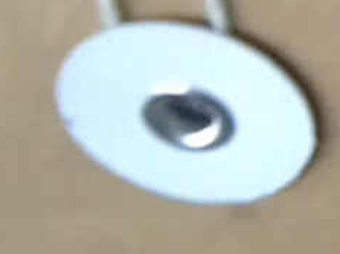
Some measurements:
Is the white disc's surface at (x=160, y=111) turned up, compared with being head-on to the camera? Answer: No
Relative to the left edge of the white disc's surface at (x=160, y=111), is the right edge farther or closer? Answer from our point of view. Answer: Closer
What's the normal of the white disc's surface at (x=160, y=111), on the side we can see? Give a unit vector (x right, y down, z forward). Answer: (-0.39, 0.70, -0.60)
